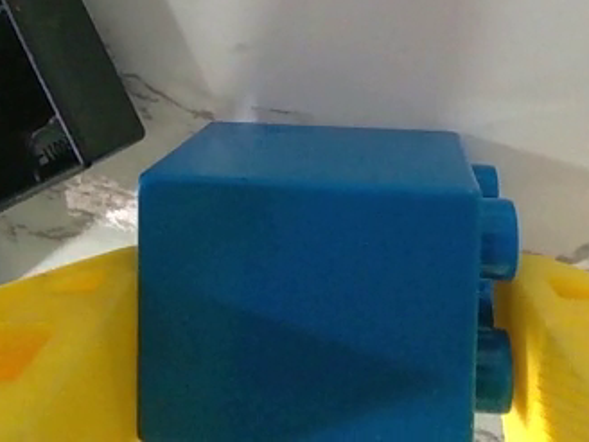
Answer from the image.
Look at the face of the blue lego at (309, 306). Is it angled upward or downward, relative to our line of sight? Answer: down
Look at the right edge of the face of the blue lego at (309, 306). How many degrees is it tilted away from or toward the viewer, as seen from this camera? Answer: 6 deg toward
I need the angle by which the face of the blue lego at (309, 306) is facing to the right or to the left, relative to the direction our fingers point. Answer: 5 deg left
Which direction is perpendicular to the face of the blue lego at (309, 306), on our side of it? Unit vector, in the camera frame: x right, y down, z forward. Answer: x=-0.12, y=0.28, z=-0.95
